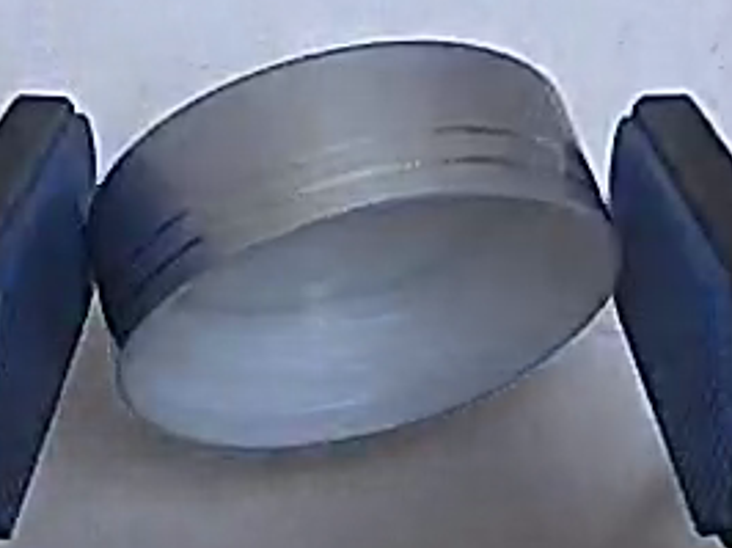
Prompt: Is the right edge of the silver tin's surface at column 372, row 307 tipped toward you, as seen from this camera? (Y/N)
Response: N

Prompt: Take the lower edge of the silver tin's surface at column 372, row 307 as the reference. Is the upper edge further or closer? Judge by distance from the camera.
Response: Closer.

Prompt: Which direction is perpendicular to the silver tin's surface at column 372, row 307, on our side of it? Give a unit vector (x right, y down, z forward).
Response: x=0.24, y=0.82, z=-0.52

